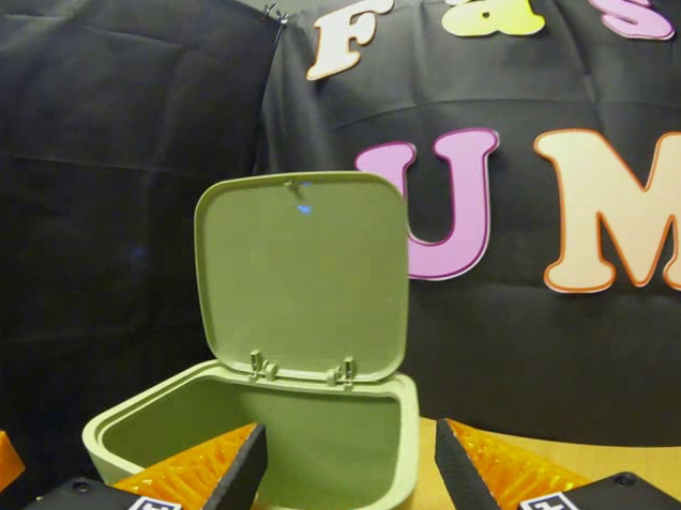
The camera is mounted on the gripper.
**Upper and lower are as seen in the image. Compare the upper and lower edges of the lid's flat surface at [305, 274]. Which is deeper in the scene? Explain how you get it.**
Normal (right, down, forward): (-0.18, 0.09, -0.98)
Result: the lower edge

